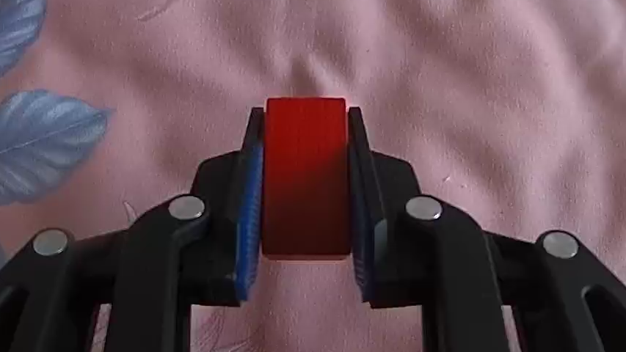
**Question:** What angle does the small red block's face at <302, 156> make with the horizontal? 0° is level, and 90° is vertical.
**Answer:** 12 degrees

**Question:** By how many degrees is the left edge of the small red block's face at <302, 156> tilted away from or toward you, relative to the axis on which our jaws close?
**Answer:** 1 degree away from me

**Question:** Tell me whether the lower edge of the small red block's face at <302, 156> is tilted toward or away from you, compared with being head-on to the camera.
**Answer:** toward me

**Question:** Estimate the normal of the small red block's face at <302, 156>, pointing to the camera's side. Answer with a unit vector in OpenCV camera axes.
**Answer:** (0.01, -0.25, -0.97)

